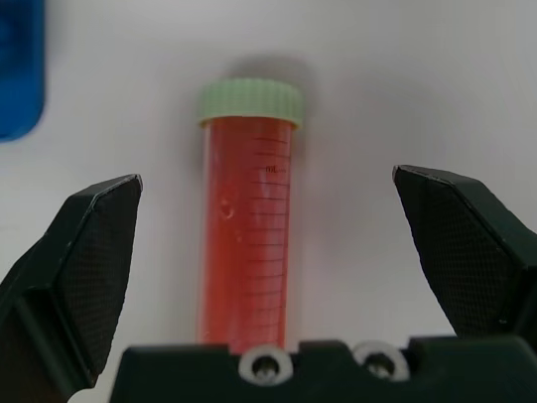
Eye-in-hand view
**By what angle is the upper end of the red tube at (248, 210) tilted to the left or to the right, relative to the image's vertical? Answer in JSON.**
{"direction": "right", "degrees": 1}

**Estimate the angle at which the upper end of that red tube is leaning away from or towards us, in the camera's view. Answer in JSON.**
{"direction": "towards", "degrees": 4}

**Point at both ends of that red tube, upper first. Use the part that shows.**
(251, 77) and (244, 353)

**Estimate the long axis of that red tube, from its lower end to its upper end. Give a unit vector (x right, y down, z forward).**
(0.03, -1.00, -0.04)

